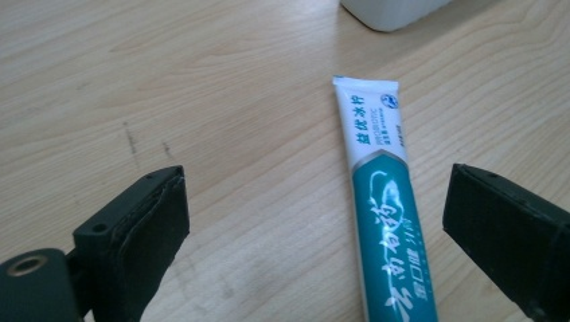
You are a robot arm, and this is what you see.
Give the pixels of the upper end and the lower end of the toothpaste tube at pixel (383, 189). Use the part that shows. (364, 70) and (404, 321)
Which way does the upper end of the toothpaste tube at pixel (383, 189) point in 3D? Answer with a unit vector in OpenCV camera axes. x=0.04, y=-0.85, z=0.53
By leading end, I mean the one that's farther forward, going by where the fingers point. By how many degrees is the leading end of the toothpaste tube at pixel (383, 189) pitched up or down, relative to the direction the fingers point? 40° up
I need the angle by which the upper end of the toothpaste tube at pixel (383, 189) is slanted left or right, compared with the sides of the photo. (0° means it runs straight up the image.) 9° left
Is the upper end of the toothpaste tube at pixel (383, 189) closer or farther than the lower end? Farther
